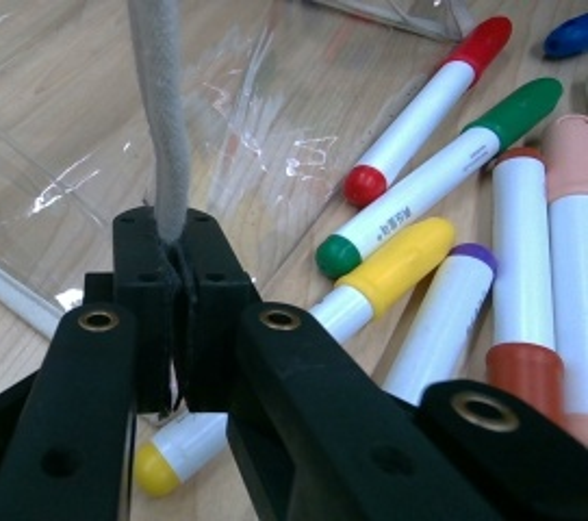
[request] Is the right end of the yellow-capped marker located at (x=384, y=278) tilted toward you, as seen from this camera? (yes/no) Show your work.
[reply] Ends: right (x=450, y=224); left (x=324, y=327)
Axis, left to right (right, down, forward): x=0.67, y=-0.53, z=0.52
Result: no
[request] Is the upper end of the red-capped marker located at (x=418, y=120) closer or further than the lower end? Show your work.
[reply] Ends: upper (x=505, y=18); lower (x=350, y=202)
Axis, lower to upper (right, down, forward): x=0.53, y=-0.65, z=0.55
Result: further
